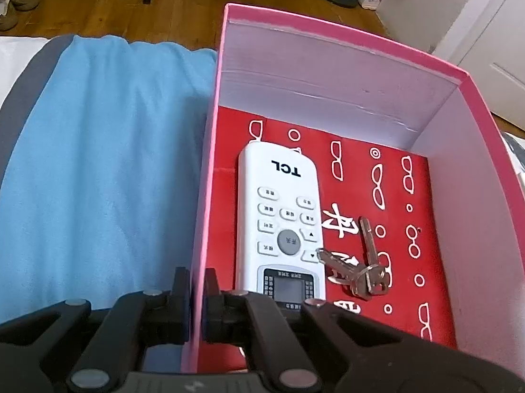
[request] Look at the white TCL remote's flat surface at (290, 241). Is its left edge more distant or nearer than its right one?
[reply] Nearer
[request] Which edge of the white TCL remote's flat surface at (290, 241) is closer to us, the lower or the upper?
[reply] Lower
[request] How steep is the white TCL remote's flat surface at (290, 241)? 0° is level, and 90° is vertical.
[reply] 5°
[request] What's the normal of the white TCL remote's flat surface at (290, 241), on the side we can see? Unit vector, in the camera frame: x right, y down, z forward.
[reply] x=0.36, y=-0.42, z=-0.84
